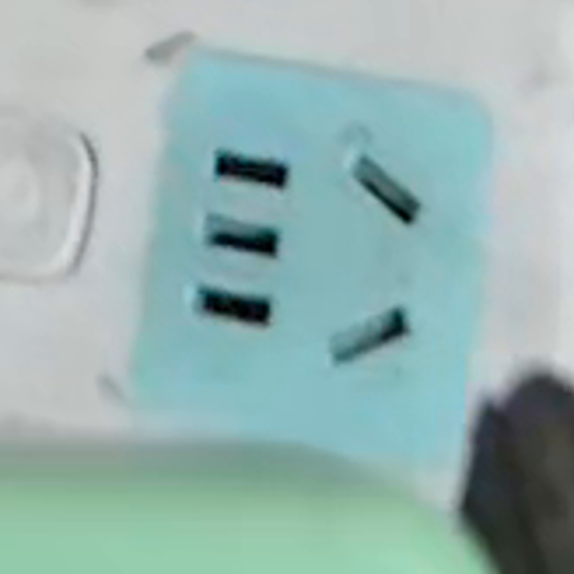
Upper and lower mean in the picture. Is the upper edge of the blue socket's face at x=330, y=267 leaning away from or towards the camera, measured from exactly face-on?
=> Away from the camera
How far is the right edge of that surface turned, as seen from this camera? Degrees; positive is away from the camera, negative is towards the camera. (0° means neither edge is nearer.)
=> -2
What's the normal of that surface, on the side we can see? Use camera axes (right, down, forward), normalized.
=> (-0.05, -0.19, -0.98)
